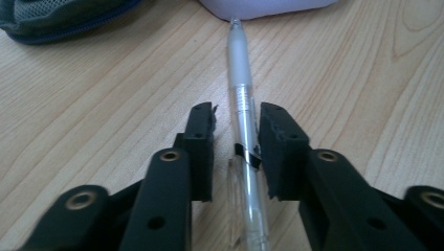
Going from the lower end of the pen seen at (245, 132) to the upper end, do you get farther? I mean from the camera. yes
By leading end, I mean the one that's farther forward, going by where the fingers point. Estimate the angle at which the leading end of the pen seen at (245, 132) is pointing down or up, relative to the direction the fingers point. 47° up
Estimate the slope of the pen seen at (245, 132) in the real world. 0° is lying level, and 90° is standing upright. 1°
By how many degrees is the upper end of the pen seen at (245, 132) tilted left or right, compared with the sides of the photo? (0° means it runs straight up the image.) 6° left
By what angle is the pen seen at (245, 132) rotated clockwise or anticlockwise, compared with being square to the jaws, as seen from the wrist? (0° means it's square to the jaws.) 4° anticlockwise
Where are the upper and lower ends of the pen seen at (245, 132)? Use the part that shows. (233, 19) and (258, 250)
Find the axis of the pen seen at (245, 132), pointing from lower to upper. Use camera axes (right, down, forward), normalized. (-0.05, -0.90, 0.43)
